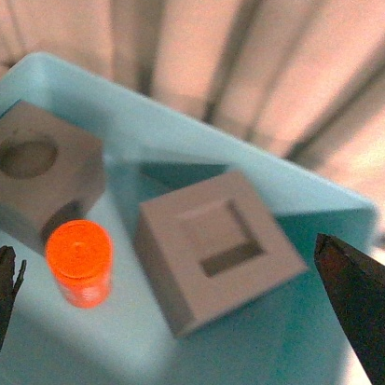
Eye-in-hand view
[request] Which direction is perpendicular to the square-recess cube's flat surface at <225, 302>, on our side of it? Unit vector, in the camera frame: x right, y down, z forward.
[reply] [0.20, -0.52, -0.83]
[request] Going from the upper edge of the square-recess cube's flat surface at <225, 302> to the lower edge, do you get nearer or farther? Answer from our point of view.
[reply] Nearer
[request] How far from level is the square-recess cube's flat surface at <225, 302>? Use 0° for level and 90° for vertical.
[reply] 2 degrees
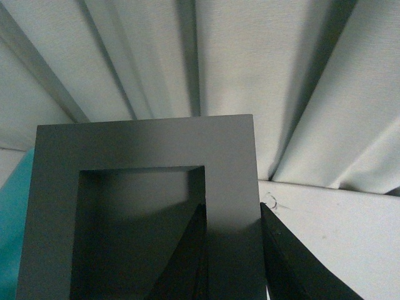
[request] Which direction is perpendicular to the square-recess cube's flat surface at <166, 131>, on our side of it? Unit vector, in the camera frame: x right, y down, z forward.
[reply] [-0.06, -0.25, -0.97]
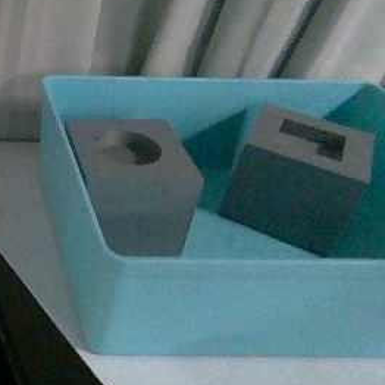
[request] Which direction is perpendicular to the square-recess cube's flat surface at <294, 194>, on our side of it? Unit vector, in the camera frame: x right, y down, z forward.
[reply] [-0.25, 0.51, -0.82]
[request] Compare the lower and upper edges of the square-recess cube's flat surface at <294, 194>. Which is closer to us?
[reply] Upper
